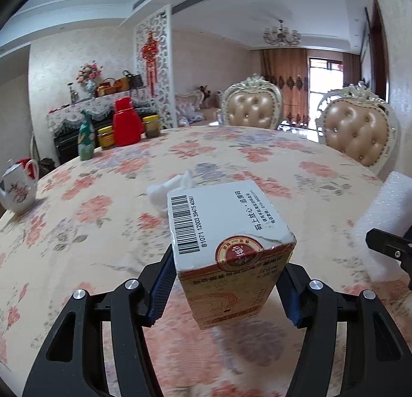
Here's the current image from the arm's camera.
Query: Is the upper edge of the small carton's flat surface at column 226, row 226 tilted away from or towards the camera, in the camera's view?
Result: Away from the camera
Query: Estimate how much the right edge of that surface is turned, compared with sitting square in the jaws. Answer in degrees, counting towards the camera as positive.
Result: 0
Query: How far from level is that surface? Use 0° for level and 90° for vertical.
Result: 10°
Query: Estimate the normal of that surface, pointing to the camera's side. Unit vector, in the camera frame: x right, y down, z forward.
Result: (-0.05, -0.76, -0.65)
